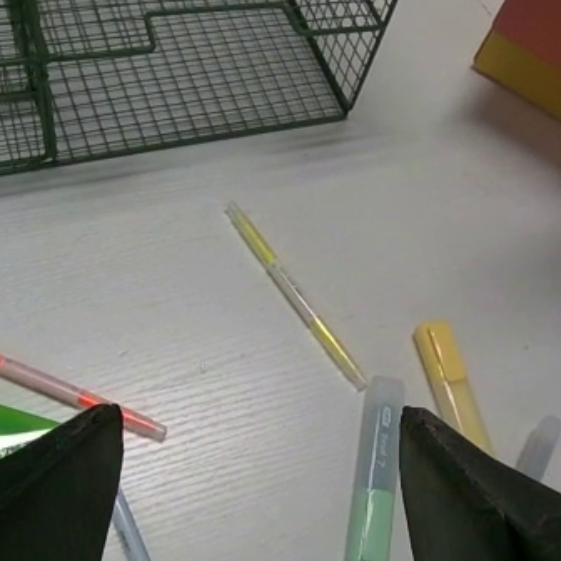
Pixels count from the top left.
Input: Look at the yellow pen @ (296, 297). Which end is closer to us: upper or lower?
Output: The lower end
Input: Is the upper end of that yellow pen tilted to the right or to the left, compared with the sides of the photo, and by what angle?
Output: To the left by 36°
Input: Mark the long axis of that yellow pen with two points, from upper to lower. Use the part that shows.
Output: (228, 205) and (363, 389)
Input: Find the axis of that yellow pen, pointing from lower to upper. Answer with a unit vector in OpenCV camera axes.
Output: x=-0.57, y=-0.77, z=0.30
